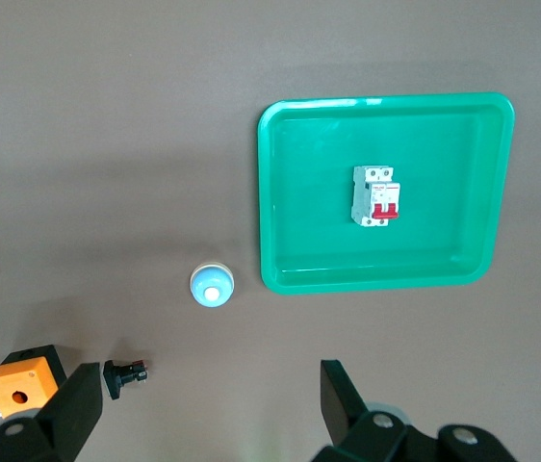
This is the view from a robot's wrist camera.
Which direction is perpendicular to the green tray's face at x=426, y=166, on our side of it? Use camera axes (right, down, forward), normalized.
(0.13, 0.28, -0.95)
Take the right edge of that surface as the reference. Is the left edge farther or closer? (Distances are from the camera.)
closer
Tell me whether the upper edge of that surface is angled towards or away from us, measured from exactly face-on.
towards
